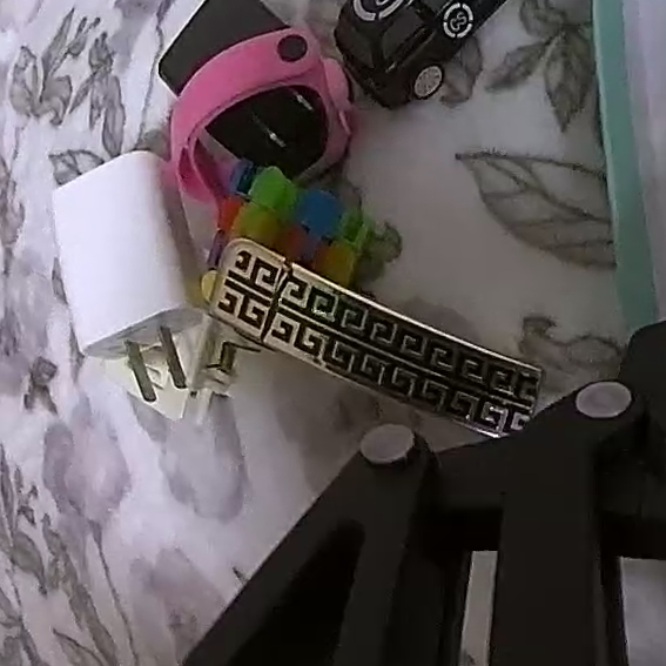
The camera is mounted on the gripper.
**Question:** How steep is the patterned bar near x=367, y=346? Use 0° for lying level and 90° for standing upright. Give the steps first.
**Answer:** Ends: right x=535, y=411; left x=207, y=265
Axis, left to right (right, down, forward): [0.93, 0.36, -0.08]
Up: [-0.58, -0.11, -0.81]
Result: 31°

